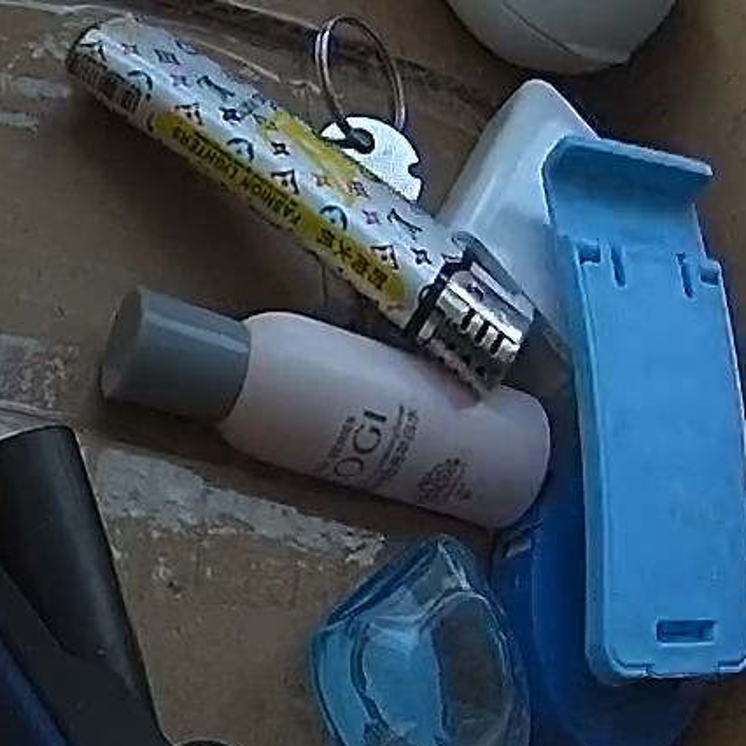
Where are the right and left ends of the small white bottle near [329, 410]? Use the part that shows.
[542, 485] and [109, 337]

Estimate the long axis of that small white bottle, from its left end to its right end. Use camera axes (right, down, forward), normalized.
[0.86, 0.28, 0.42]

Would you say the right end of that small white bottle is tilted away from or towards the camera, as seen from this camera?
away

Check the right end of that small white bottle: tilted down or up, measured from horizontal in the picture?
down

